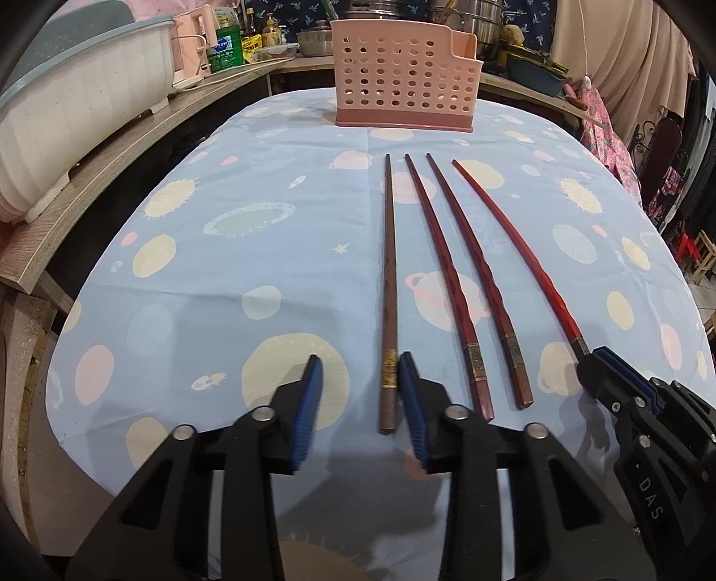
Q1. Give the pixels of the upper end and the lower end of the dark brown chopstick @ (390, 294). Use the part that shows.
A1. (387, 154) and (387, 434)

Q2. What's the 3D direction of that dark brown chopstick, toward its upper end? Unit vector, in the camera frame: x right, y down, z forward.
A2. [0.07, -0.81, 0.59]

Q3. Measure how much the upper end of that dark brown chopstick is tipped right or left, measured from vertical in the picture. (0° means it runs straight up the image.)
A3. 0°

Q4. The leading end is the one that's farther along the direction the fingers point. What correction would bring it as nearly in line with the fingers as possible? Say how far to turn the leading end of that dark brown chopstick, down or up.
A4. turn it down by 38°

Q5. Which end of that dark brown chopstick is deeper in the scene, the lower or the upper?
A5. the upper end

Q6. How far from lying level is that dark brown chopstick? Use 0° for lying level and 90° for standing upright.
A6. 1°

